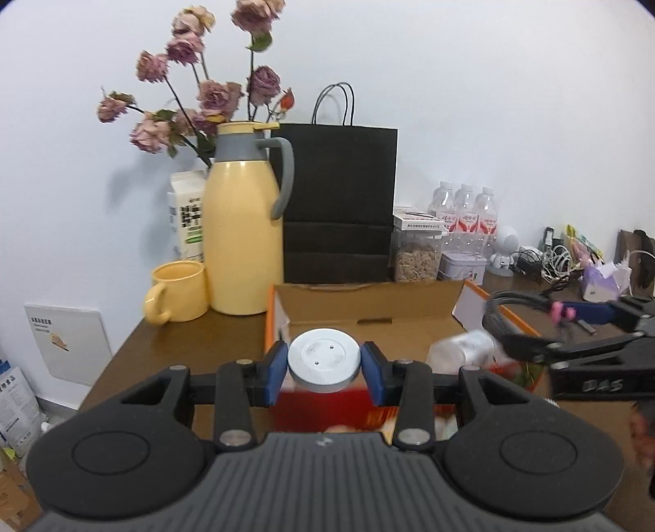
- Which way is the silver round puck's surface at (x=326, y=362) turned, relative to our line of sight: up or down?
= up
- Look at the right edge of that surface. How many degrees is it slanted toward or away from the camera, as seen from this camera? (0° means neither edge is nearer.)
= 1° away
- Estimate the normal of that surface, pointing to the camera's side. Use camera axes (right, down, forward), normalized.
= [0.01, -0.77, -0.63]
